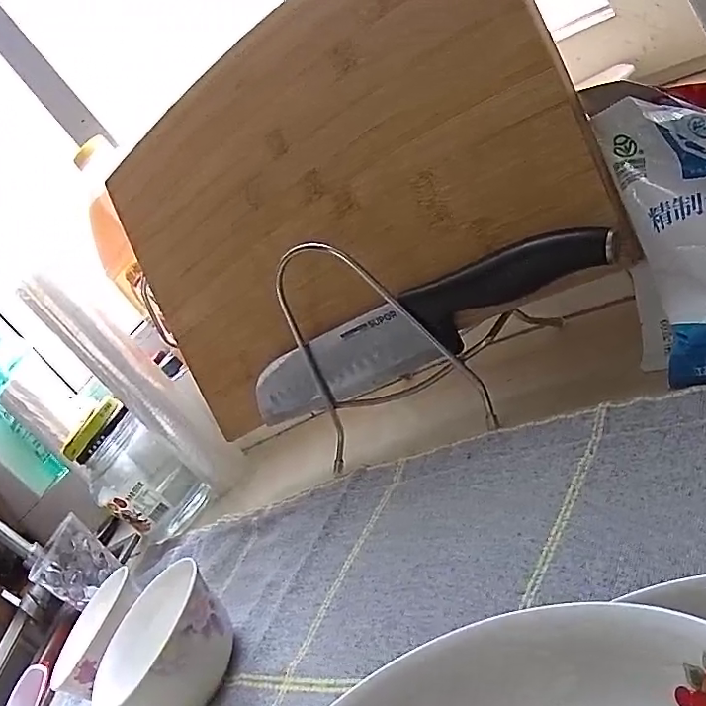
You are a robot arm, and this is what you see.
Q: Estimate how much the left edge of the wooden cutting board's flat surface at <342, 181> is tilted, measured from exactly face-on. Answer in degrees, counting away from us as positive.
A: 39
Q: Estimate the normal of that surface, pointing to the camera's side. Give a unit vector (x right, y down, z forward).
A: x=-0.60, y=0.31, z=-0.74
